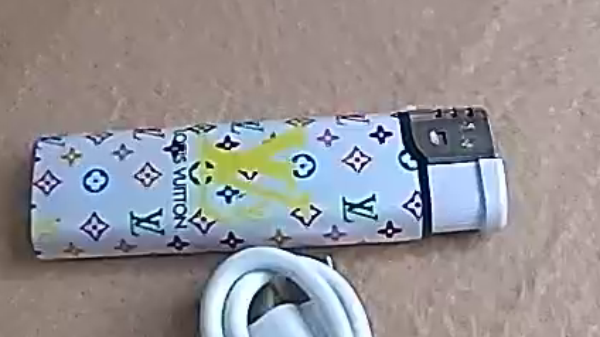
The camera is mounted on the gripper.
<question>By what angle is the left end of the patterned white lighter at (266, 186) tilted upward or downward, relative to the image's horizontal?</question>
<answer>5° downward</answer>
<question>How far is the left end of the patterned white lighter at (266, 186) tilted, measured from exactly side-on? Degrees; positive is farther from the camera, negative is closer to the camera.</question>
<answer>2</answer>
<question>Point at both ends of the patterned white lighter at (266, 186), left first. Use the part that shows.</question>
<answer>(27, 205) and (505, 167)</answer>
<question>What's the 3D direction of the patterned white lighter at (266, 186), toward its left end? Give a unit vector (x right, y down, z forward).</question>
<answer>(-1.00, 0.08, -0.01)</answer>
